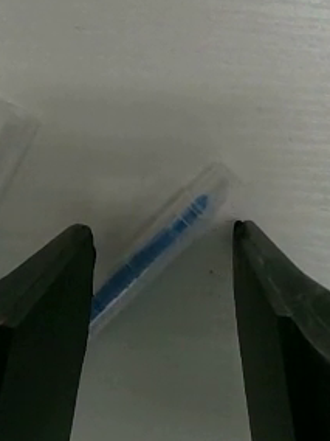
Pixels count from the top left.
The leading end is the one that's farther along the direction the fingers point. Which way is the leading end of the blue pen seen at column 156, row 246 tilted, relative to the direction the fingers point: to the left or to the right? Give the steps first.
Ends: upper column 228, row 169; lower column 81, row 327
Axis, lower to upper (right, down, forward): [0.66, -0.71, -0.26]
Fingers: [0.01, -0.83, 0.56]
Result: Right.
